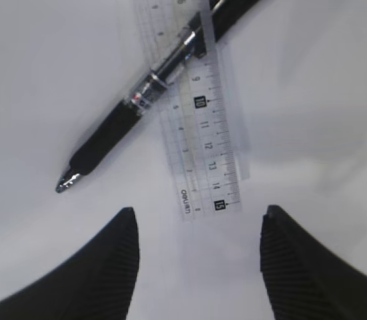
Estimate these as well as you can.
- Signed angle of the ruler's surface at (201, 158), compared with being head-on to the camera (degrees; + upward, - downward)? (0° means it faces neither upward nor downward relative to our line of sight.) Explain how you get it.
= Normal (right, down, forward): (-0.05, 0.21, -0.98)
Result: -12
